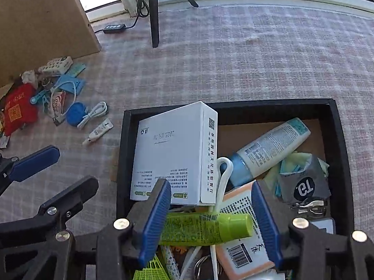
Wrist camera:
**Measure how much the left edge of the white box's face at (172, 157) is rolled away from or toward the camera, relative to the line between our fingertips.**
Away from the camera by 32 degrees.

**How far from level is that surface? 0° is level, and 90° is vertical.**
27 degrees.

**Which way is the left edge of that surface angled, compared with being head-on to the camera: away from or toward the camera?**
Away from the camera.

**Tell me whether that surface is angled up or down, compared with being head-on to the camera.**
Up.

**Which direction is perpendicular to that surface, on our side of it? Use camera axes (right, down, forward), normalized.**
[-0.62, -0.24, -0.75]

